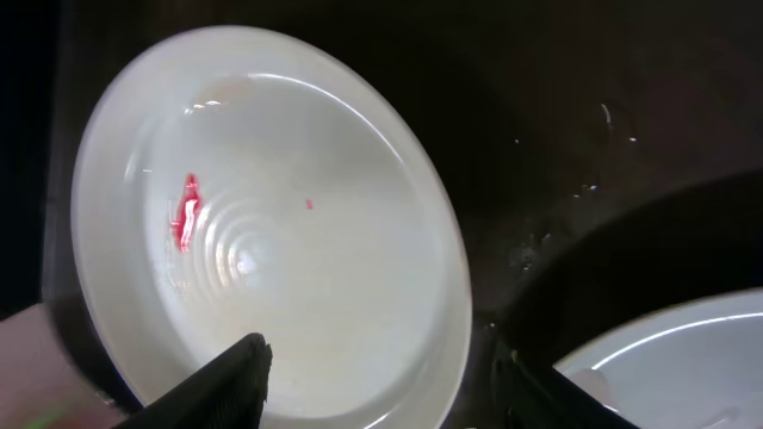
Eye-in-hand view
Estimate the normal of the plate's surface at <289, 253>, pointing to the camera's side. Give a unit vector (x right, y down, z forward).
x=-0.34, y=0.14, z=-0.93
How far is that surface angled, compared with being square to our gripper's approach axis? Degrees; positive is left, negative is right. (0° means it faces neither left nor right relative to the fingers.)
21
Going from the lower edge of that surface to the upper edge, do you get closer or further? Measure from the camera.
closer
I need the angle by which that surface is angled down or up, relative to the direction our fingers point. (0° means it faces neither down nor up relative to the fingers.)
16 degrees up
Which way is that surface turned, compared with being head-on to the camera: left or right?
left
